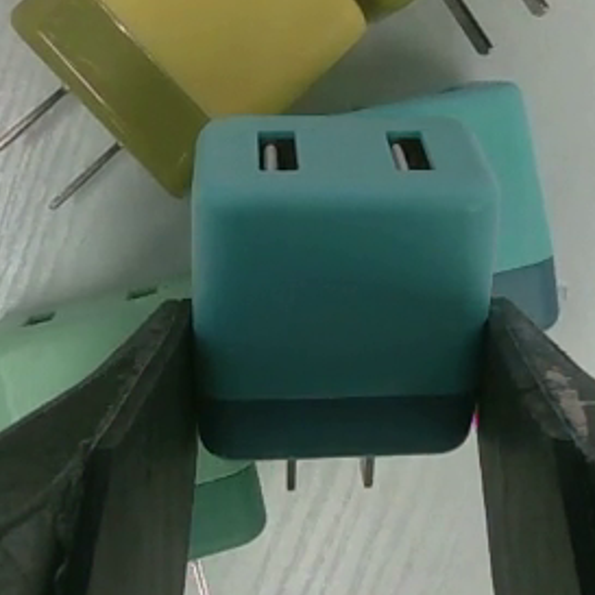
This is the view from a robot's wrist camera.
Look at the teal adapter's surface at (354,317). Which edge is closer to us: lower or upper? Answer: Upper
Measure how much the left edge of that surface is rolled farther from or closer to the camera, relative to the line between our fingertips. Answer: 4 degrees closer
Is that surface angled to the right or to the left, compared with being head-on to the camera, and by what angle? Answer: 5 degrees right
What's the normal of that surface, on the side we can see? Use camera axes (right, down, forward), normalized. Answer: (0.02, 0.48, -0.88)
